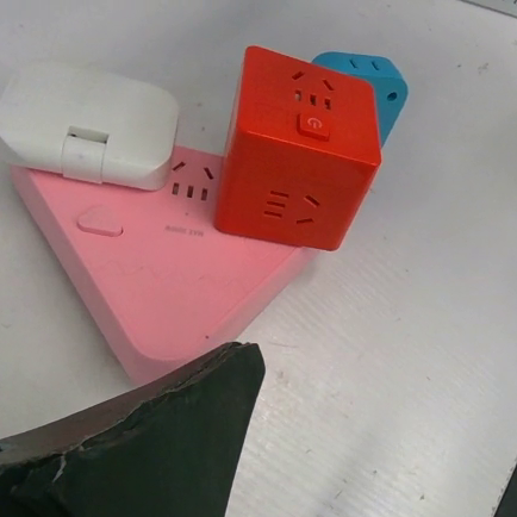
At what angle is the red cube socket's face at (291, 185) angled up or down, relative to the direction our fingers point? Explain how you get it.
Normal (right, down, forward): [-0.07, 0.76, -0.64]
Fingers: [0.19, -0.73, 0.66]
Result: down by 3 degrees

